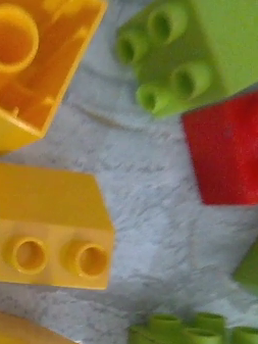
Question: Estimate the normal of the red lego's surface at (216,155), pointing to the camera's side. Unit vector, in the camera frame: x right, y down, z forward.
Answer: x=-0.81, y=0.28, z=-0.52

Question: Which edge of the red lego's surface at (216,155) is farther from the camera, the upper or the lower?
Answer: Lower

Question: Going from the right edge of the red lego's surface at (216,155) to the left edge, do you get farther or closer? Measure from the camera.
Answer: Farther

